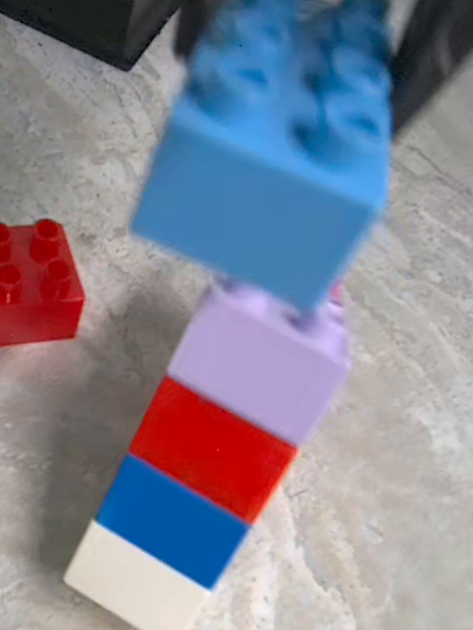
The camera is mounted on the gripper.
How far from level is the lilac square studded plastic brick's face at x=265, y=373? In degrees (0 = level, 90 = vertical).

71 degrees

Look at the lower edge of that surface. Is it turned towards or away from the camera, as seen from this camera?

away from the camera

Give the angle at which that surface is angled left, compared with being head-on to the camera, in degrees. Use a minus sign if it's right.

9

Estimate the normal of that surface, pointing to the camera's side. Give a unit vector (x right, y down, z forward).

x=-0.17, y=0.41, z=-0.90

